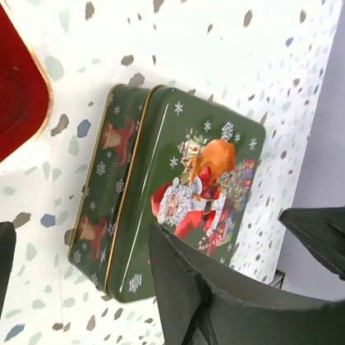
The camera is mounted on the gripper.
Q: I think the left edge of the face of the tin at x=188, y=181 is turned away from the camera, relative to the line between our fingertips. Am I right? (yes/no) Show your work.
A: Normal (right, down, forward): (0.76, 0.24, -0.61)
Line between the fingertips: (0.97, 0.01, 0.24)
Result: No.
